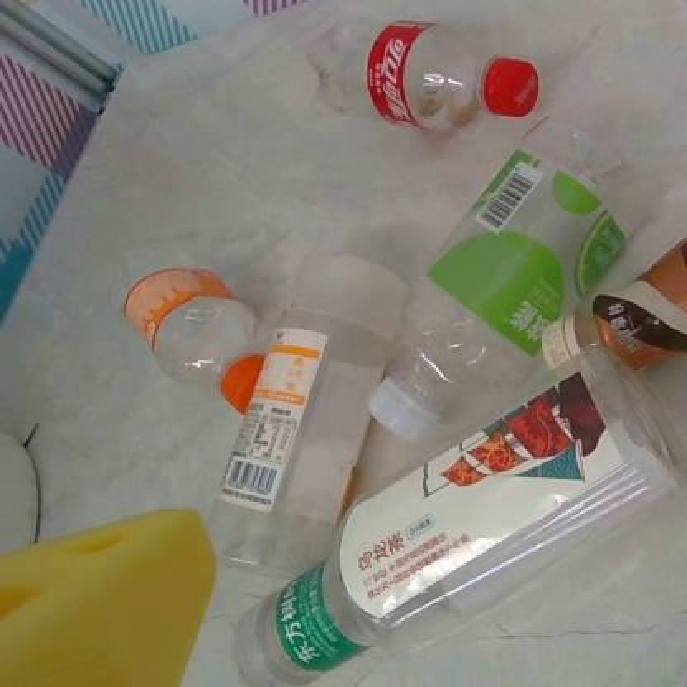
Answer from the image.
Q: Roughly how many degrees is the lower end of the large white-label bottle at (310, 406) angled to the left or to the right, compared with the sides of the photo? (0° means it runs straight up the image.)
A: Left by 18°
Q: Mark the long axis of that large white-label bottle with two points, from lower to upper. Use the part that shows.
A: (256, 569) and (359, 259)
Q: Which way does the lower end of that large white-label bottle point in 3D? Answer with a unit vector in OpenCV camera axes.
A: [-0.29, 0.93, -0.21]
